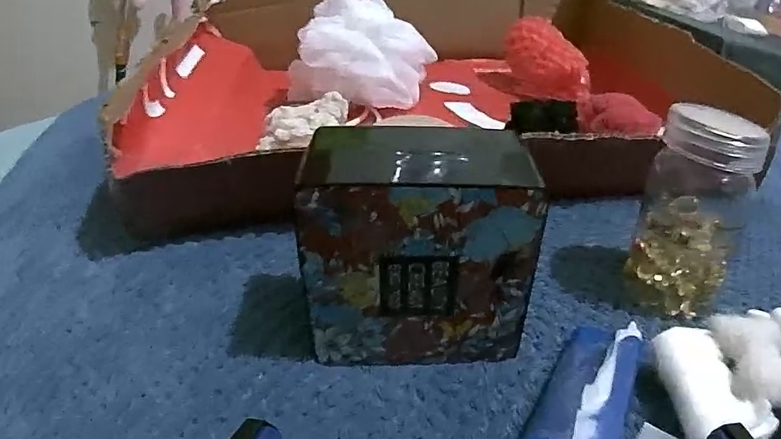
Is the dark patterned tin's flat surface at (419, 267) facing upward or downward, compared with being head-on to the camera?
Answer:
Down.
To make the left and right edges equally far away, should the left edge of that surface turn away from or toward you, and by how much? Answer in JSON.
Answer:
{"turn": "away", "degrees": 3}
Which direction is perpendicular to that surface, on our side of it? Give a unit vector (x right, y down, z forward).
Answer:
(0.00, 0.52, -0.85)
